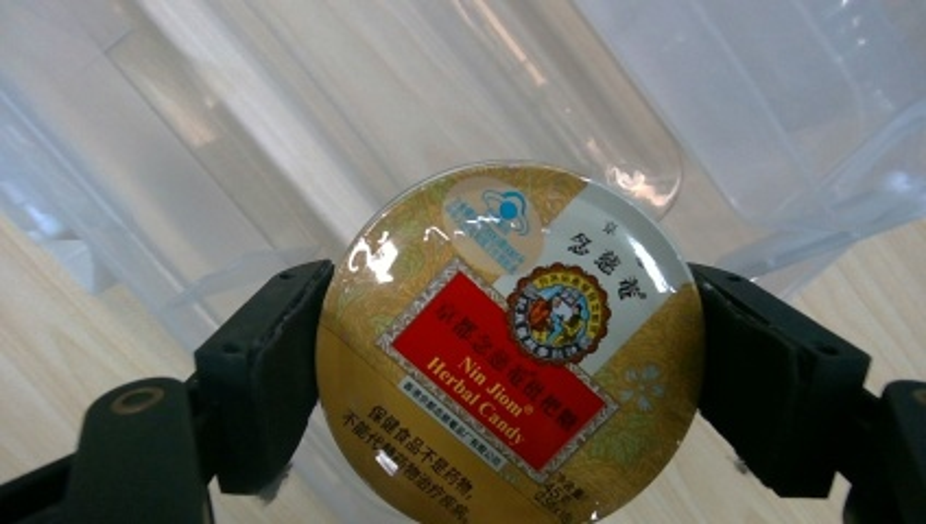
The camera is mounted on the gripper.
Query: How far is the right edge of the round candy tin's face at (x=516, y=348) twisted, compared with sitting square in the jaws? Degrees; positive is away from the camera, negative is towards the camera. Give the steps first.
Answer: Normal (right, down, forward): x=0.04, y=0.11, z=-0.99
Line between the fingertips: x=1.00, y=0.01, z=0.01
Result: 2
